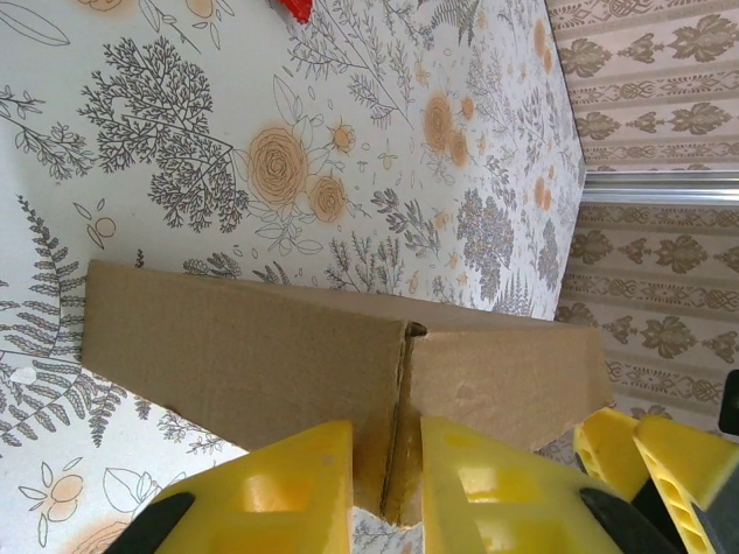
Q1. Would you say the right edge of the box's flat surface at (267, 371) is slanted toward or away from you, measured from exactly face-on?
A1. toward

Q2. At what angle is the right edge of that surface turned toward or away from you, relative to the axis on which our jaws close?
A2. 34° toward

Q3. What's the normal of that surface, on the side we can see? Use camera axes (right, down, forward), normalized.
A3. x=-0.59, y=-0.07, z=-0.80

